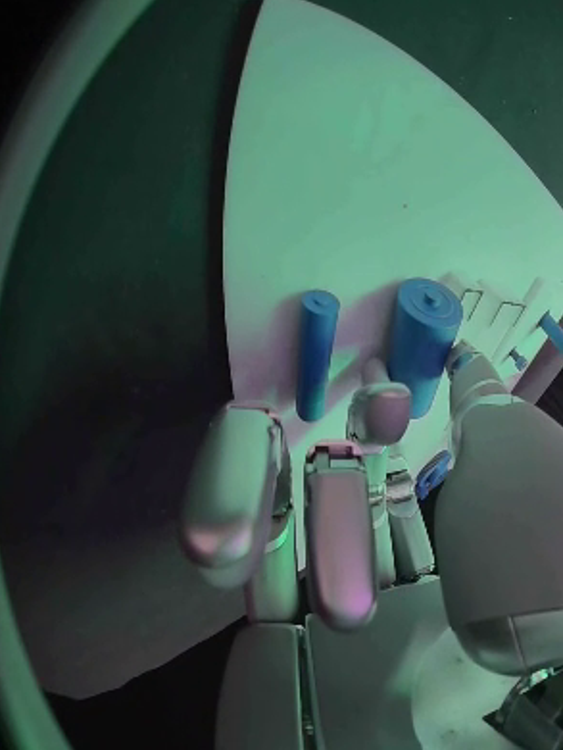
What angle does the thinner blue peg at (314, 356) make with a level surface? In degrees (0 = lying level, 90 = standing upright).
0 deg
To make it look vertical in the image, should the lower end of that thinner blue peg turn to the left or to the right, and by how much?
turn it right by 5 deg
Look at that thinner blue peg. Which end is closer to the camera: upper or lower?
upper
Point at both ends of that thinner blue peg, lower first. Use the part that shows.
(310, 422) and (321, 290)
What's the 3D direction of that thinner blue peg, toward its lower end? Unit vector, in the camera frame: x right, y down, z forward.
(0.02, 0.74, 0.67)
